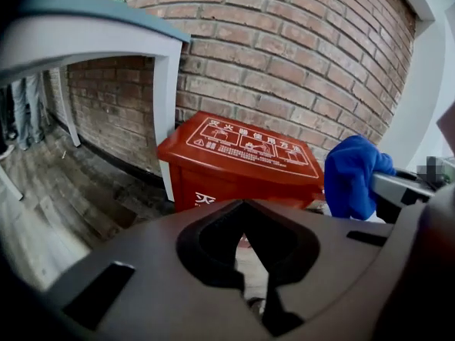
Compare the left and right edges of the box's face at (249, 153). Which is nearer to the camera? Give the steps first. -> Normal (right, down, forward): (0.17, -0.62, -0.77)
Result: The left edge.
